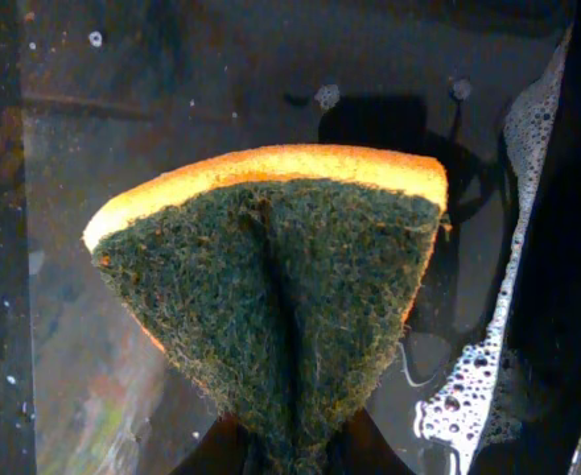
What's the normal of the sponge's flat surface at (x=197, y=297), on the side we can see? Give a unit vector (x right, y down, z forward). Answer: [-0.06, -0.01, -1.00]
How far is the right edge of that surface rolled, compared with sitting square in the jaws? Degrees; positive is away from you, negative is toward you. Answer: -3
